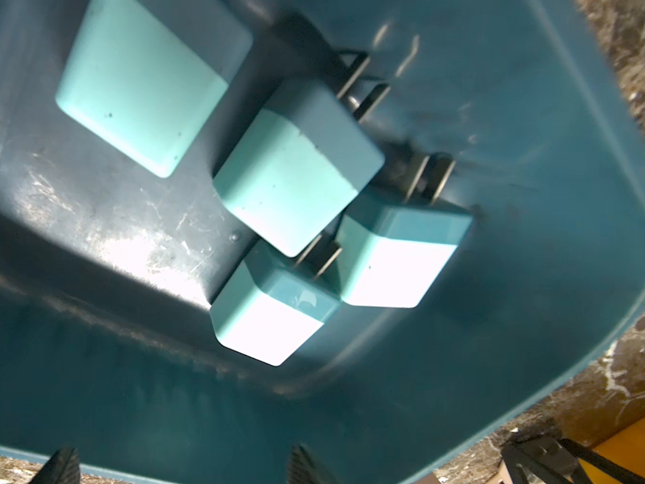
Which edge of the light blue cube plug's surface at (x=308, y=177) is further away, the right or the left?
Right

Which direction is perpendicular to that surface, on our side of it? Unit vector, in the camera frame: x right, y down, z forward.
(0.45, 0.48, -0.76)

